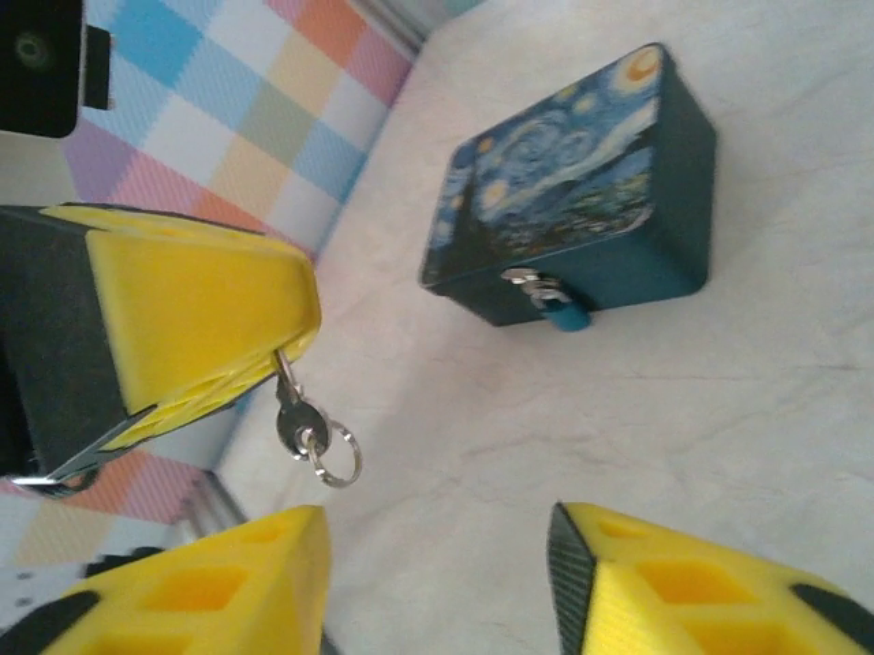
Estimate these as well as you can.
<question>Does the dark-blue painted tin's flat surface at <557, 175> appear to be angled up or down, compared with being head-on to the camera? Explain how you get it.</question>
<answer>Normal (right, down, forward): x=-0.71, y=-0.40, z=-0.58
Result: Up</answer>
